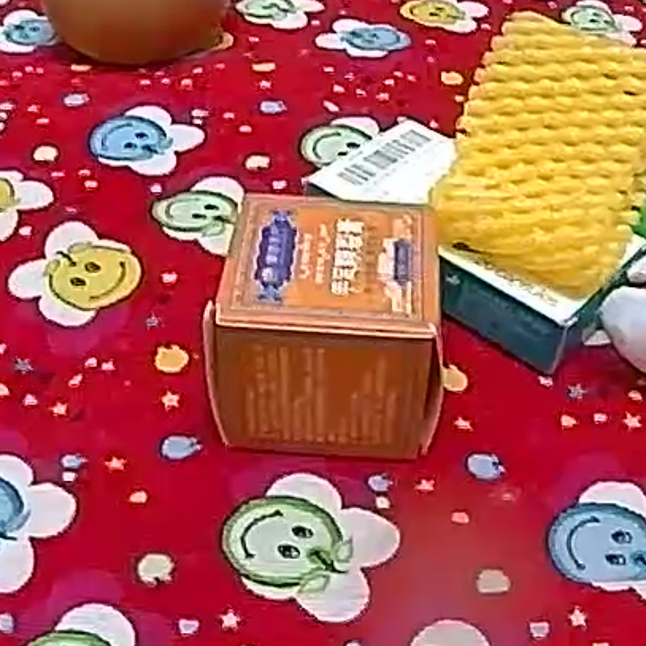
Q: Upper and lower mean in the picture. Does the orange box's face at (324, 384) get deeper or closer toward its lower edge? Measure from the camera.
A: deeper
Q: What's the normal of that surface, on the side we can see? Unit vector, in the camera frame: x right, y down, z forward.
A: x=-0.09, y=0.67, z=-0.74
